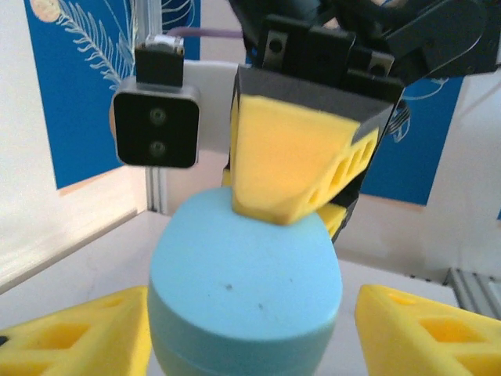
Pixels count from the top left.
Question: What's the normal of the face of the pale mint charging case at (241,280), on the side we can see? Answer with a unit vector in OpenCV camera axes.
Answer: [0.12, -0.81, -0.57]

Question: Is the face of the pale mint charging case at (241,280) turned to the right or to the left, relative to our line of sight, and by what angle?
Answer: 8 degrees to the right

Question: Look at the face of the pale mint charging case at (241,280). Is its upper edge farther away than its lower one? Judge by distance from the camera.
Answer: Yes

